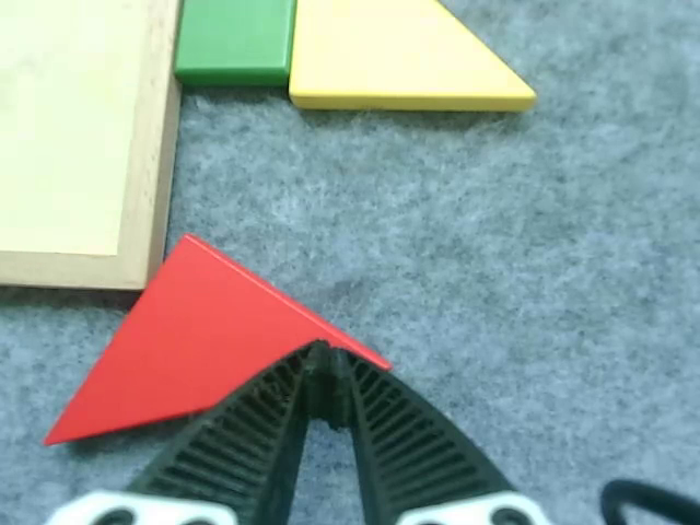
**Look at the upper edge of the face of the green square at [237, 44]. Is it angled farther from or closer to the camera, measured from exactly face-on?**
Farther from the camera.

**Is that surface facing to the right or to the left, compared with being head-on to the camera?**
To the left.

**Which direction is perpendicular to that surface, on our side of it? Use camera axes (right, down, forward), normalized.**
[-0.13, -0.15, -0.98]

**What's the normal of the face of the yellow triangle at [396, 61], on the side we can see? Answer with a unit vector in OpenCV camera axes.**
[-0.12, -0.16, -0.98]

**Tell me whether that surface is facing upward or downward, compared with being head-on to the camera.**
Upward.

